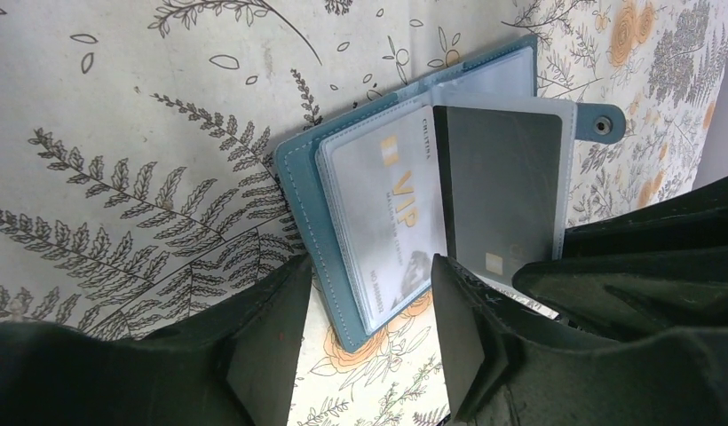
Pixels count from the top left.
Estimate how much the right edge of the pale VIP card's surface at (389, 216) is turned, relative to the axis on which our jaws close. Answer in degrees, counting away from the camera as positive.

39

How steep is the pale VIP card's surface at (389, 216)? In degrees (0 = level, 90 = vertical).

1 degree

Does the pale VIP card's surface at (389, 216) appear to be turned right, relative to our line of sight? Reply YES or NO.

YES

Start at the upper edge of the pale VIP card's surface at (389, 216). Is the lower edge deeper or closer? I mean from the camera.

Deeper

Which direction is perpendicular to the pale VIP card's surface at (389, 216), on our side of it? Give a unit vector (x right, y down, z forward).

(0.61, 0.28, -0.74)

